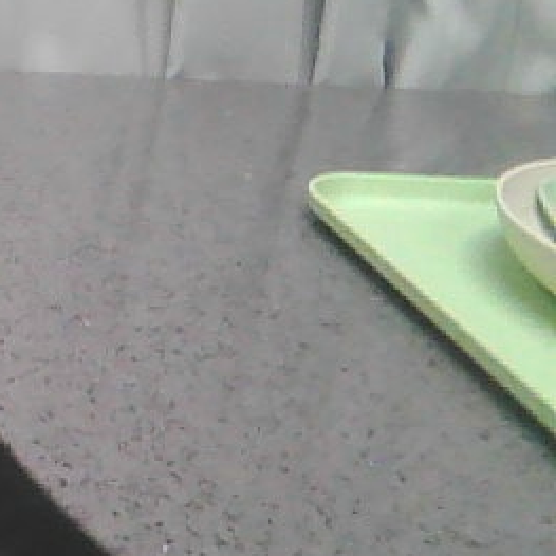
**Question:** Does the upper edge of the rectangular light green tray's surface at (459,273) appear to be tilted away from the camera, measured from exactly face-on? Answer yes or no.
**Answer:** Yes

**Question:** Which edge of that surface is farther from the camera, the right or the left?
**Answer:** The right edge

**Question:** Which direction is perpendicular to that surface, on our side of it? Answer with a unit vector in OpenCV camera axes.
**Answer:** (0.18, -0.91, -0.37)

